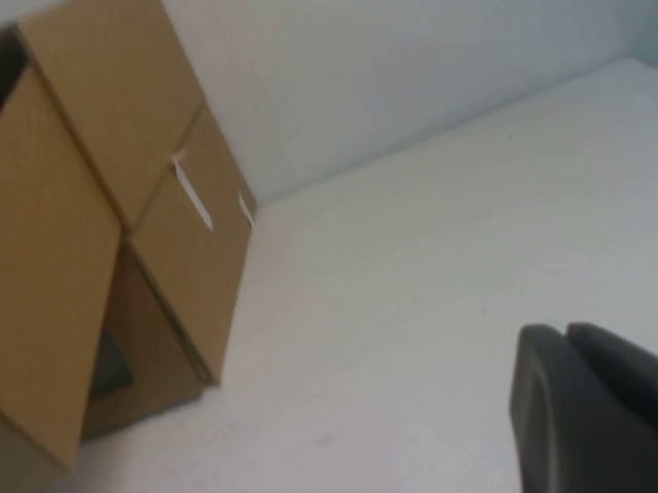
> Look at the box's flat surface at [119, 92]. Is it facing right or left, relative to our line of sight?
right
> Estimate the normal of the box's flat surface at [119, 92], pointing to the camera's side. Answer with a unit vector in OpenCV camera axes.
[0.95, -0.29, -0.15]
